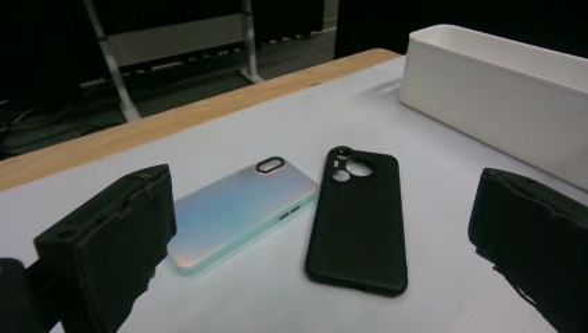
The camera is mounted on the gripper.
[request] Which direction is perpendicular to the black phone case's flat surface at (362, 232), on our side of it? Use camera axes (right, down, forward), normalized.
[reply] x=0.02, y=-0.75, z=-0.66
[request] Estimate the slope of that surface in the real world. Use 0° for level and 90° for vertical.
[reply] 1 degree
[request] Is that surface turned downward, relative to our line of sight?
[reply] no
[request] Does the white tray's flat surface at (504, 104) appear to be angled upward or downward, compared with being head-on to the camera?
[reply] down
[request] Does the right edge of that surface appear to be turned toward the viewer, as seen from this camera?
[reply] yes
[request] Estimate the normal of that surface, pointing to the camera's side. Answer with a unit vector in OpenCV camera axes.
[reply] x=-0.78, y=0.44, z=-0.44
